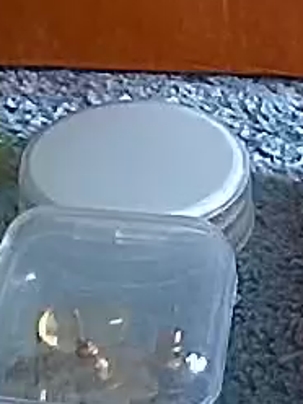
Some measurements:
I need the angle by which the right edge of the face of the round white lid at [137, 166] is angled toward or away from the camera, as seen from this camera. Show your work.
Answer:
Normal (right, down, forward): x=0.00, y=-0.82, z=-0.58
Result: toward by 1 degree
